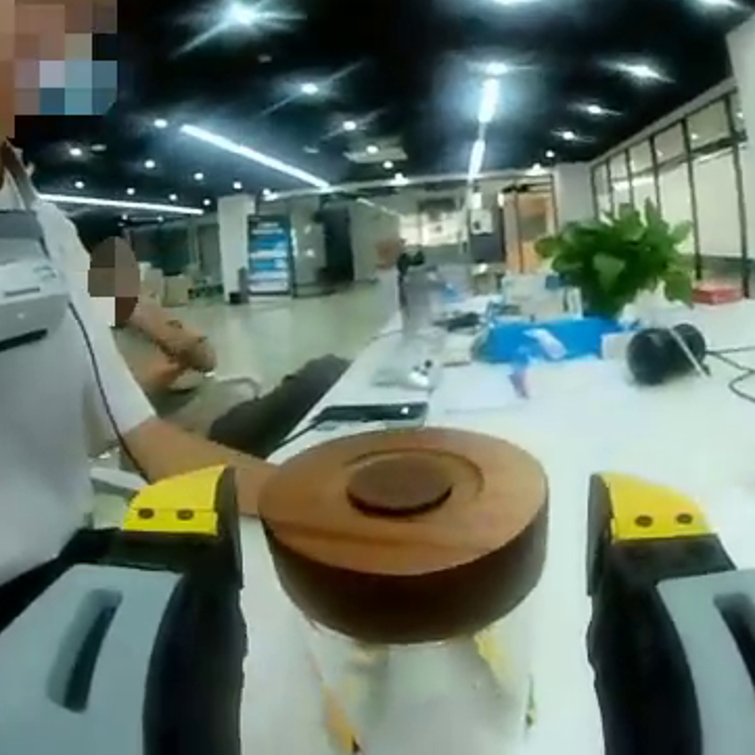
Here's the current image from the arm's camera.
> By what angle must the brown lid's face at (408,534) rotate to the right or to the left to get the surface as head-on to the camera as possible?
turn it 5° right
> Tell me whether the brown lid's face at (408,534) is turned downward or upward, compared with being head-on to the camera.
up
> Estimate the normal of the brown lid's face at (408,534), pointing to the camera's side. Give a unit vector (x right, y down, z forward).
x=-0.07, y=-0.92, z=-0.38
